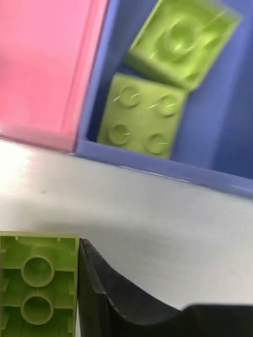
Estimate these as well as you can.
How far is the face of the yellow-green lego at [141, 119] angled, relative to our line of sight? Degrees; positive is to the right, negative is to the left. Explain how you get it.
Normal (right, down, forward): (0.21, 0.06, -0.98)
Result: 14
